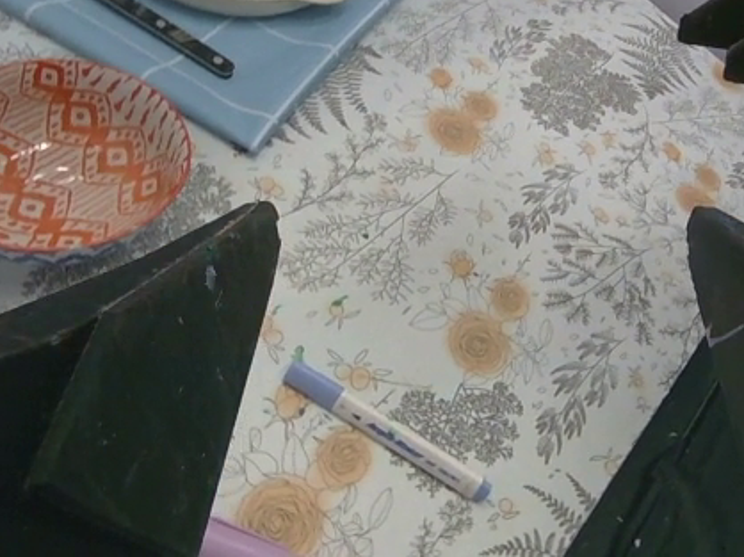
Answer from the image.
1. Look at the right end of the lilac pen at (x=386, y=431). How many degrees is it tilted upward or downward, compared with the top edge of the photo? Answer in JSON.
{"direction": "down", "degrees": 33}
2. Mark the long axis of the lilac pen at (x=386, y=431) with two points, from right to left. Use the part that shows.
(x=488, y=496) and (x=288, y=368)
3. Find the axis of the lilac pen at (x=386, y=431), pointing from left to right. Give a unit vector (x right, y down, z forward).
x=0.84, y=0.54, z=-0.04
